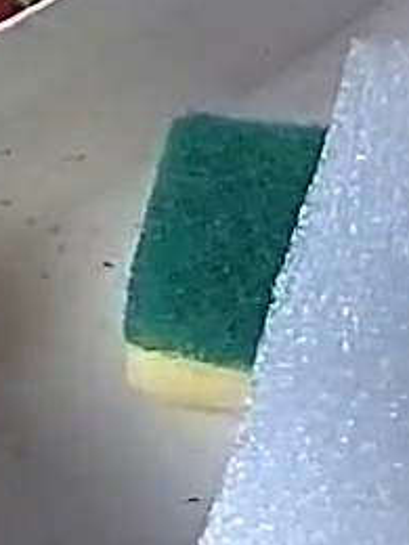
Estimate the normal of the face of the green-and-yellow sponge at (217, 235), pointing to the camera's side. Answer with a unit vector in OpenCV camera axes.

x=-0.07, y=-0.51, z=-0.86

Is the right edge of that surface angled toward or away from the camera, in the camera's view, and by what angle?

toward by 4 deg

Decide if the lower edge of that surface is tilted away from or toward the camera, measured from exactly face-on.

toward

